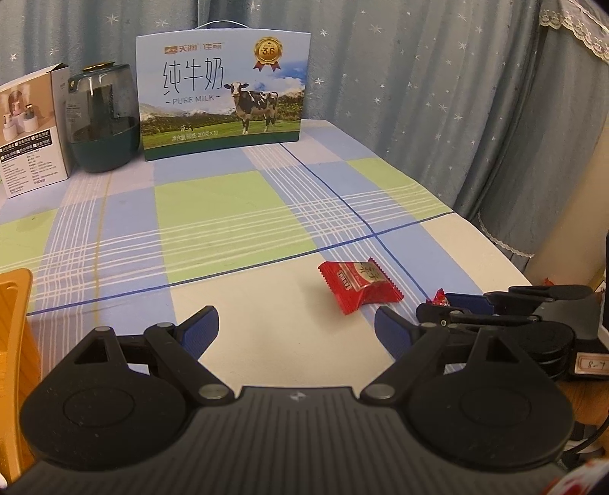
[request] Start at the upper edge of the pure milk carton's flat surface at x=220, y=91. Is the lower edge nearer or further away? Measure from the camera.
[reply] Further away
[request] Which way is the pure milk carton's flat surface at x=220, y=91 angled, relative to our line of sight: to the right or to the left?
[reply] To the right
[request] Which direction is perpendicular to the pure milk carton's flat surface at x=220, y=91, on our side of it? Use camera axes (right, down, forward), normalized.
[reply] [0.45, 0.61, -0.66]
